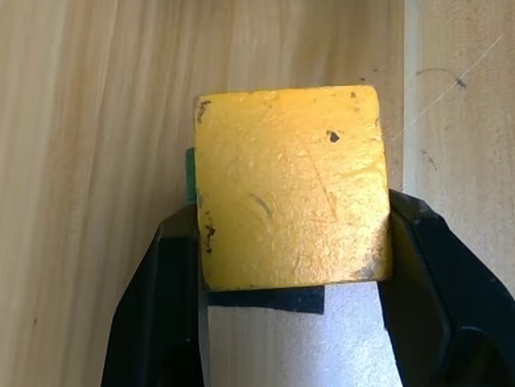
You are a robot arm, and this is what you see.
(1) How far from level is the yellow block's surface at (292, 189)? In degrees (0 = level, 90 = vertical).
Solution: 6 degrees
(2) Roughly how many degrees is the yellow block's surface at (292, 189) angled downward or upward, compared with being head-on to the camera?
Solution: 7 degrees up
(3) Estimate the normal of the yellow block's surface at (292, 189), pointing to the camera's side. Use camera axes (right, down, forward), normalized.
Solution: x=0.01, y=-0.11, z=-0.99
